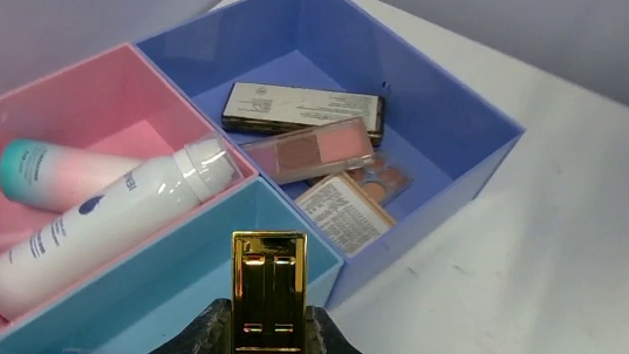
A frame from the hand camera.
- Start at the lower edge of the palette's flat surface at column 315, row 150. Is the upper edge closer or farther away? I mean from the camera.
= farther away
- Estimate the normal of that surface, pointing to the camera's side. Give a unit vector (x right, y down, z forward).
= [-0.16, -0.67, -0.73]
